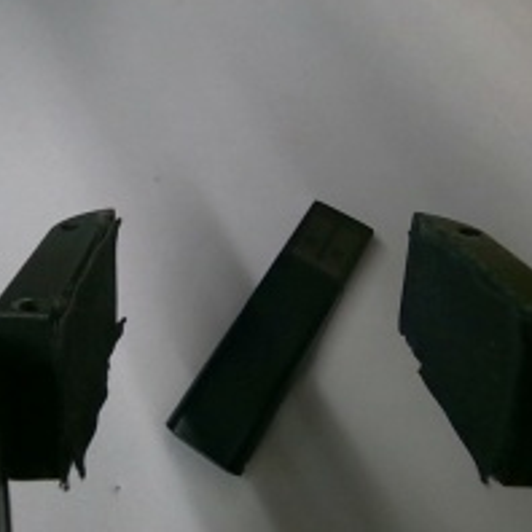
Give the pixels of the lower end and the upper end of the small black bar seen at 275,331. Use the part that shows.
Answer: 202,453 and 345,214
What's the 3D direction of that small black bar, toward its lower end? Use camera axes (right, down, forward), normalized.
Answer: x=-0.51, y=0.82, z=-0.26
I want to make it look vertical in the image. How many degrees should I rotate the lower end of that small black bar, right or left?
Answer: turn it 31 deg right
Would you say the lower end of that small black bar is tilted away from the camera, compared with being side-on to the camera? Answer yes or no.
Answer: no
